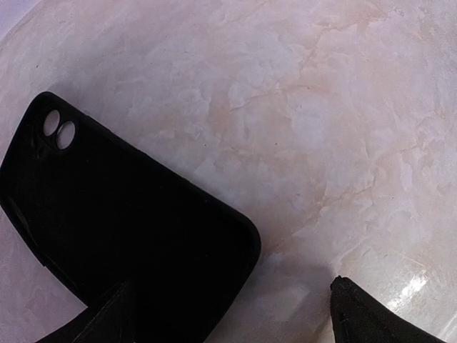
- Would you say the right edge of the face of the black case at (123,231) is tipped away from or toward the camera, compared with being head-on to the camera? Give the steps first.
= Normal (right, down, forward): (-0.09, -0.14, -0.99)
Result: Toward
